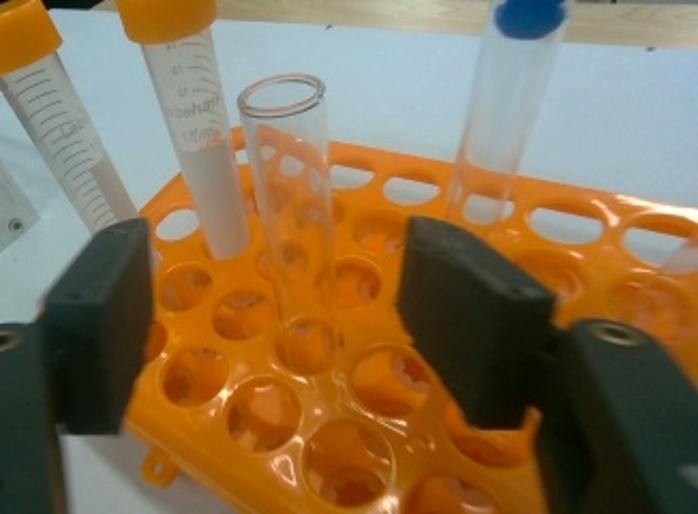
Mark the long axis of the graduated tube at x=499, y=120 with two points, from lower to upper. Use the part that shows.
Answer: x=471, y=223 and x=531, y=0
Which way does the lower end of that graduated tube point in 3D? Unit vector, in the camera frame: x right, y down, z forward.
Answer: [0.01, 0.62, 0.78]
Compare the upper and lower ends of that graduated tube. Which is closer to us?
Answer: upper
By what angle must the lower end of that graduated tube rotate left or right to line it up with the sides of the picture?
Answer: turn it right by 15°
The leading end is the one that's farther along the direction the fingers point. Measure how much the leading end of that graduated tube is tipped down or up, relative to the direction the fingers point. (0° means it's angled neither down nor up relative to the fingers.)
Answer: down by 57°
